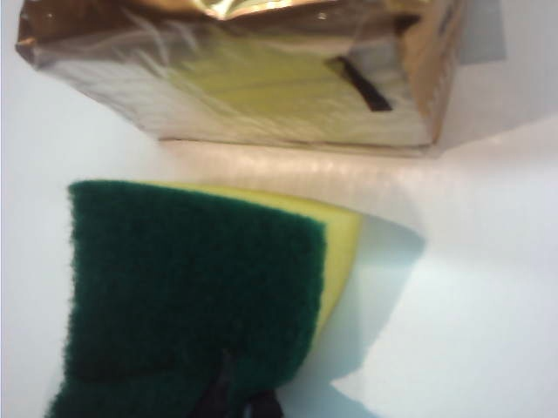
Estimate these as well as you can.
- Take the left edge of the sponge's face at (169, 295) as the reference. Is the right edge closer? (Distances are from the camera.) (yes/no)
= yes
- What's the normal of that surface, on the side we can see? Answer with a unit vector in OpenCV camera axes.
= x=-0.35, y=-0.09, z=-0.93
